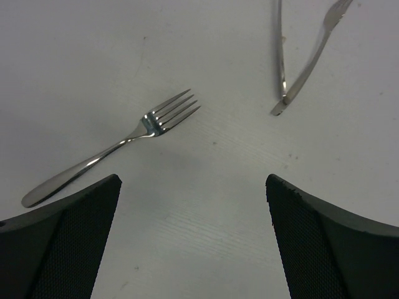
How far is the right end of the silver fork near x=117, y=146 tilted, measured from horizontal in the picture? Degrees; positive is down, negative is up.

-32

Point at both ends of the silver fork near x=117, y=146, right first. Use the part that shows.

x=195, y=98 and x=22, y=204

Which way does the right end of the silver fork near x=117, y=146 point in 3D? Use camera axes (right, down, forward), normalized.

x=0.84, y=-0.53, z=0.07

